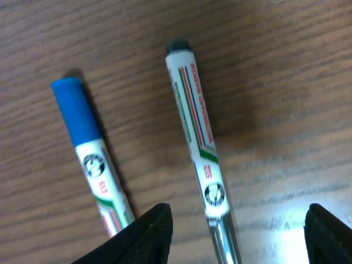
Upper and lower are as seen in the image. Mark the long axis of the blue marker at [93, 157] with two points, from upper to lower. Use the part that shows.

[63, 78] and [122, 231]

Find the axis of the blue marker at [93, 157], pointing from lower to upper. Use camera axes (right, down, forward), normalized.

x=-0.34, y=-0.94, z=0.04

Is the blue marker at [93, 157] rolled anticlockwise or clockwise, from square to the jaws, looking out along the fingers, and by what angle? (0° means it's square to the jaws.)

Anticlockwise by 22 degrees.

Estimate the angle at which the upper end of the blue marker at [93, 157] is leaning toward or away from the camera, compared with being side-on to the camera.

Away by 3 degrees.

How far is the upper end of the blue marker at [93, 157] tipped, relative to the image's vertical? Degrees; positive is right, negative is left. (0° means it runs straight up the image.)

-21

